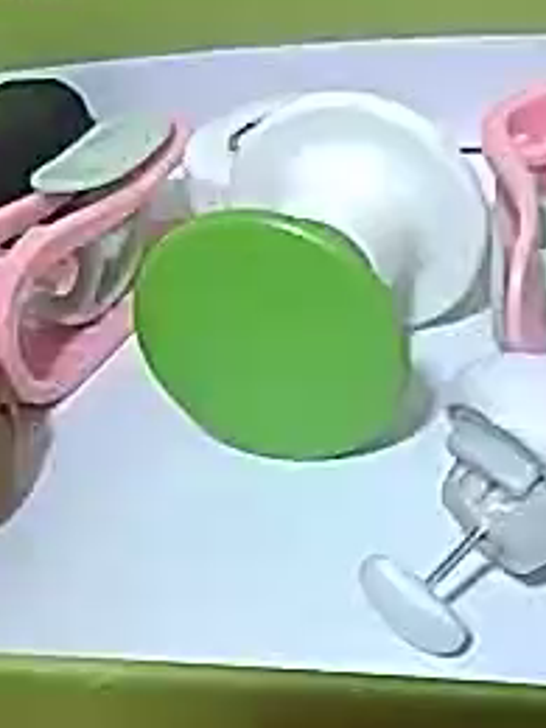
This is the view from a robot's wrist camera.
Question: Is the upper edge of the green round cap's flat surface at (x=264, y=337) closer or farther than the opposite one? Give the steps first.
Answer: Normal (right, down, forward): [-0.39, 0.54, -0.74]
Result: Closer

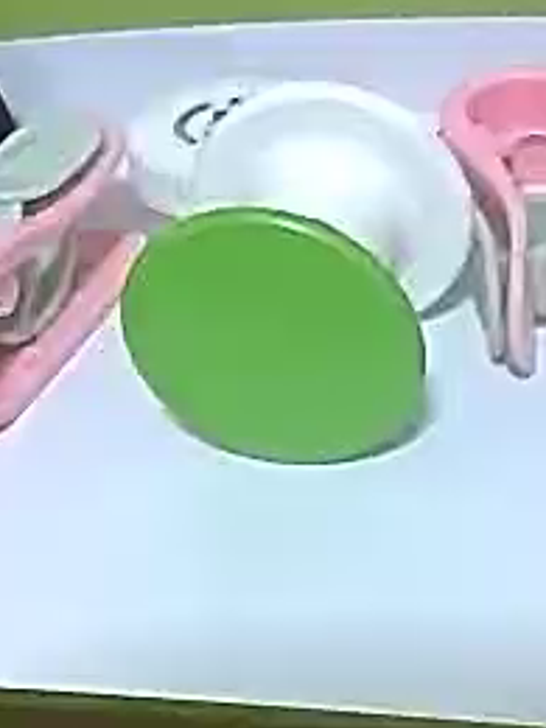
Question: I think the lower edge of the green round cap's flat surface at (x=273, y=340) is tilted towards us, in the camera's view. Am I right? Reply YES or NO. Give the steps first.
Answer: Normal (right, down, forward): [-0.29, 0.56, -0.78]
Result: NO

